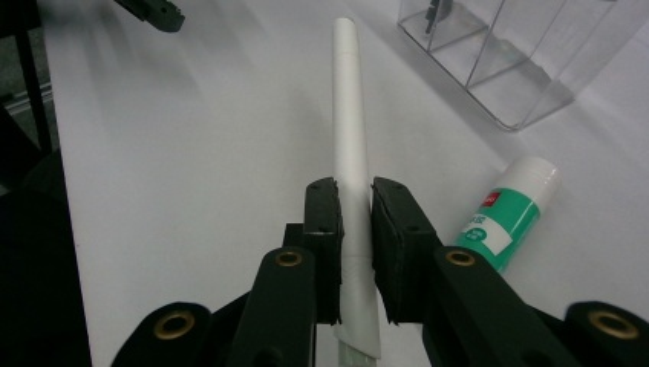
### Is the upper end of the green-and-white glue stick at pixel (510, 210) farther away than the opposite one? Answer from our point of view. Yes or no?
yes

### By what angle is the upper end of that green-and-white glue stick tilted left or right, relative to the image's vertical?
34 degrees right

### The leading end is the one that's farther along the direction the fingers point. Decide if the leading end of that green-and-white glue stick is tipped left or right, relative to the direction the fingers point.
right

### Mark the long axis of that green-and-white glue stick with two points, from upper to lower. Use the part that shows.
(545, 160) and (478, 258)

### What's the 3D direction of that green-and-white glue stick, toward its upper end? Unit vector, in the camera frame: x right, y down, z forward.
x=0.67, y=-0.67, z=0.33

